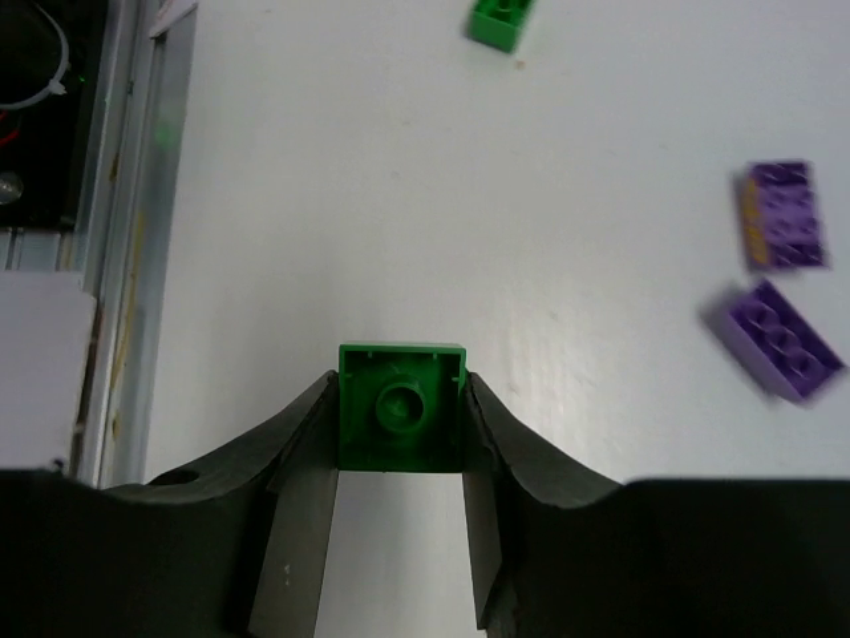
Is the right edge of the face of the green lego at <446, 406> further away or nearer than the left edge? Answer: Further away
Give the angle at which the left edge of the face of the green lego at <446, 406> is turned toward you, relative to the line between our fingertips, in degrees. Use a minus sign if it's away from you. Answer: 7
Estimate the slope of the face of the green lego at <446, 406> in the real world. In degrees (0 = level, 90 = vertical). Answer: 9 deg
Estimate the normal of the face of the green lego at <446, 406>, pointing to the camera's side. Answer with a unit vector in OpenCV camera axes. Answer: x=0.12, y=-0.25, z=-0.96
